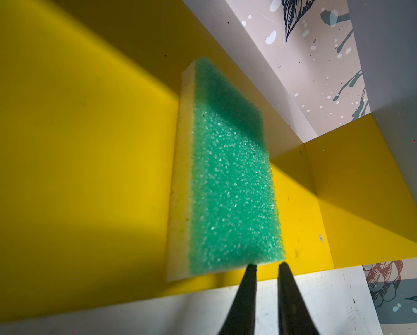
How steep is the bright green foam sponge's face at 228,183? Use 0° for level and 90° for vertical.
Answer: 3 deg
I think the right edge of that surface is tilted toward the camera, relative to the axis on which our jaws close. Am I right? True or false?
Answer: False
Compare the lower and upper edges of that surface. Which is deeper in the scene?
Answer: The upper edge
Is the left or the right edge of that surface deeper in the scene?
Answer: The right edge
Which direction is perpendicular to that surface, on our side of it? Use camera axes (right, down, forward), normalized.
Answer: [0.63, -0.33, -0.70]
